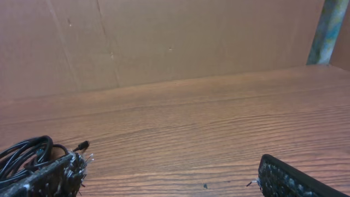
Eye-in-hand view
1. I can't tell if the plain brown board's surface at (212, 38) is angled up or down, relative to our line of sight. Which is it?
Down.
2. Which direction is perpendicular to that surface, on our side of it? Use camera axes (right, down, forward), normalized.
[0.05, 0.48, -0.88]
